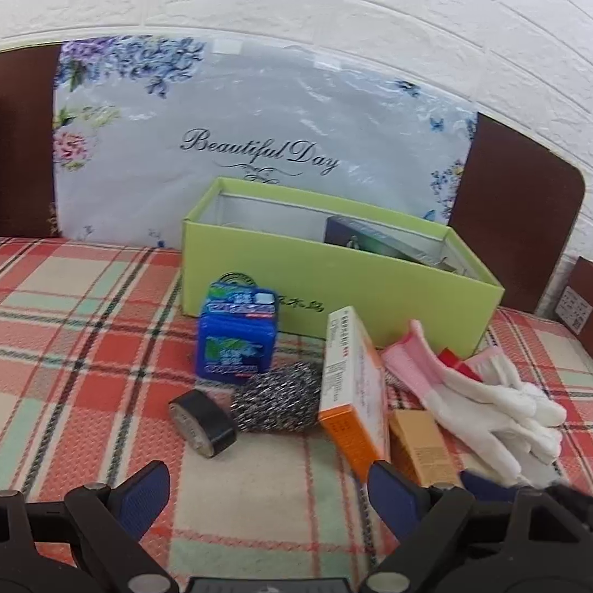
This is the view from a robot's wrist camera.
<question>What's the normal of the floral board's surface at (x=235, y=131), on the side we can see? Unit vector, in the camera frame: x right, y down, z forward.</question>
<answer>[0.08, 0.49, -0.87]</answer>
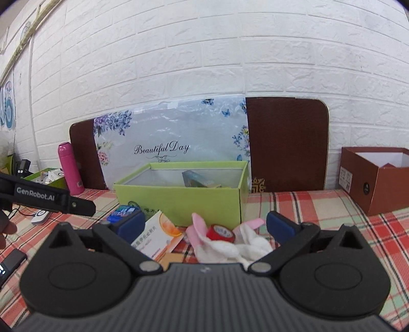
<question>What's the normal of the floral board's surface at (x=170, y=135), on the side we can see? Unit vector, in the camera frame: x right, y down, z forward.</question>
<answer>[-0.22, 0.28, -0.93]</answer>
